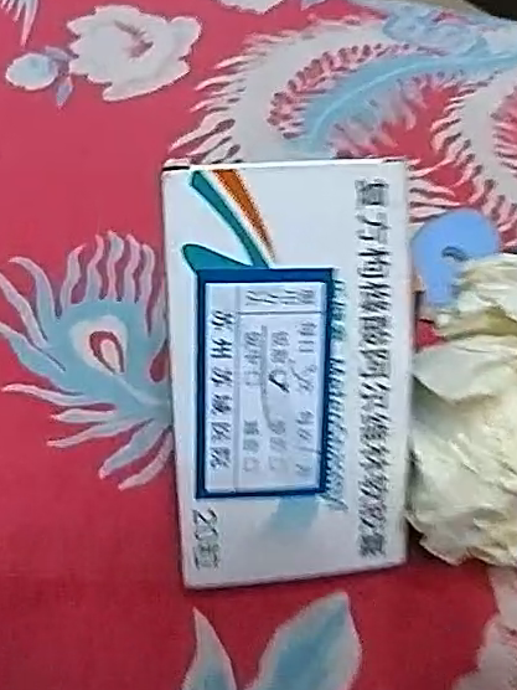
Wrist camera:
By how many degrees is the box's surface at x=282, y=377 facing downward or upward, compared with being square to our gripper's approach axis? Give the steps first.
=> Normal (right, down, forward): (0.16, 0.20, -0.97)
Fingers: (-0.06, -0.40, 0.91)
Result: 12 degrees upward
